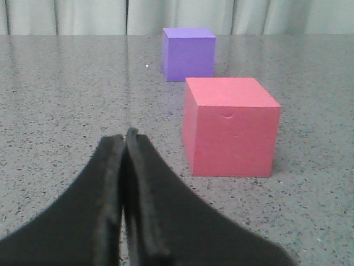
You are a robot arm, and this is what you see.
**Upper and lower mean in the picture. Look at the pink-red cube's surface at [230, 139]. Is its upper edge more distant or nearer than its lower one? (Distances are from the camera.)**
Nearer

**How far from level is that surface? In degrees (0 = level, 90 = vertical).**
89 degrees

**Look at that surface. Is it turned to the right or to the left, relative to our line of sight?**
Right

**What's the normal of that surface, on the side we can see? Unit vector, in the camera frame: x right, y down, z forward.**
x=0.09, y=0.50, z=-0.86

